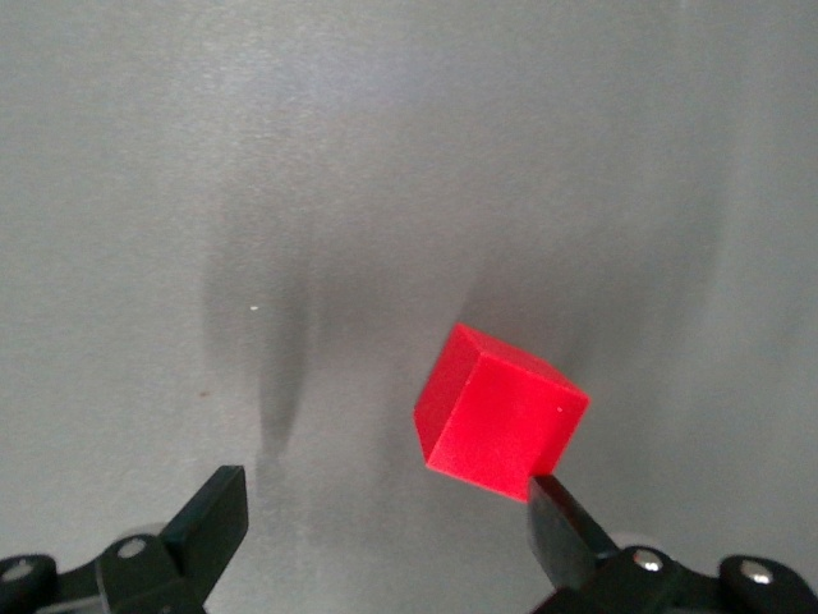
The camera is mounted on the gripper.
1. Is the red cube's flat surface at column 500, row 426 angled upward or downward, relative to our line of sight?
Down
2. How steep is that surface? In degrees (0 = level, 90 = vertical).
1 deg
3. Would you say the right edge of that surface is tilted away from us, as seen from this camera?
Yes
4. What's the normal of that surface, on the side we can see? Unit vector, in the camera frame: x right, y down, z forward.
[0.08, 0.17, -0.98]
